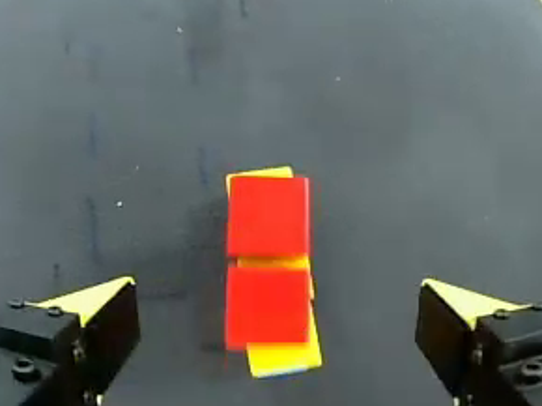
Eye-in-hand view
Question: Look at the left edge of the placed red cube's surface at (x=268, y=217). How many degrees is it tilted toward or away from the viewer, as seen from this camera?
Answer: 0 degrees

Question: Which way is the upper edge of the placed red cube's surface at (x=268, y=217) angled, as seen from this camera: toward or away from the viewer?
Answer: away from the viewer

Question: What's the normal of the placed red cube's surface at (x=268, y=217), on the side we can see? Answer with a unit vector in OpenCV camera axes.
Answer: [0.01, -0.23, -0.97]

